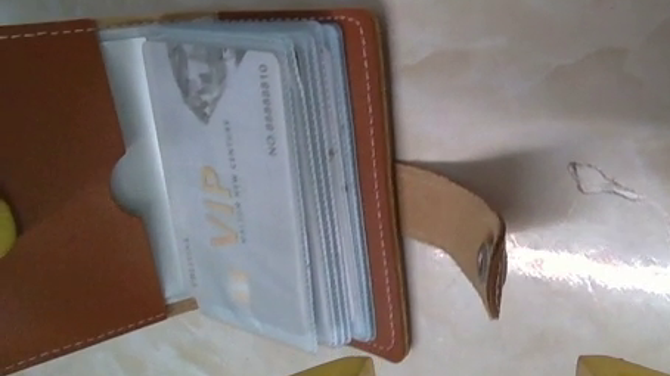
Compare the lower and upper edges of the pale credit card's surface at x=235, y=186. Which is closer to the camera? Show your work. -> Normal (right, down, forward): (-0.62, 0.32, -0.71)
Result: Upper
